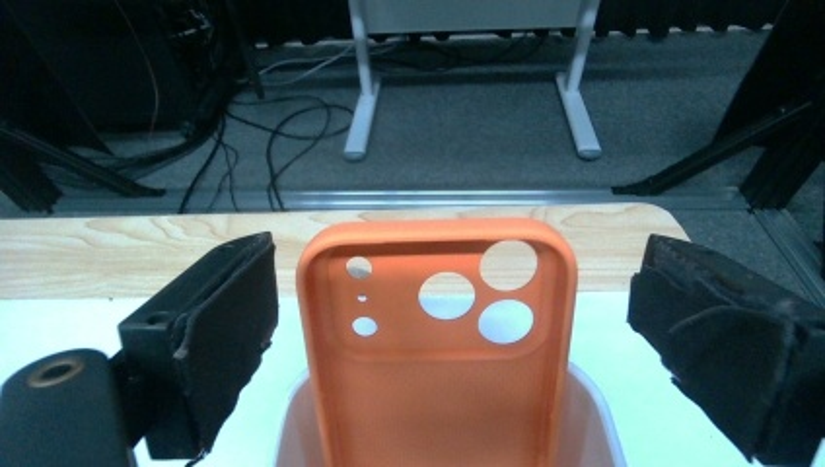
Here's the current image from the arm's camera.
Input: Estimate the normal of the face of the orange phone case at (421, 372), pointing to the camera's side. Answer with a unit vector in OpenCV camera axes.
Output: (-0.02, 0.33, -0.94)
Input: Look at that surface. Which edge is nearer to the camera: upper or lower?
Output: the upper edge
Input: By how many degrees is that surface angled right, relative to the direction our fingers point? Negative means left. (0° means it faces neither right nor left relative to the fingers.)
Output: -1
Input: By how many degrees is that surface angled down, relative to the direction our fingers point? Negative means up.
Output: 1
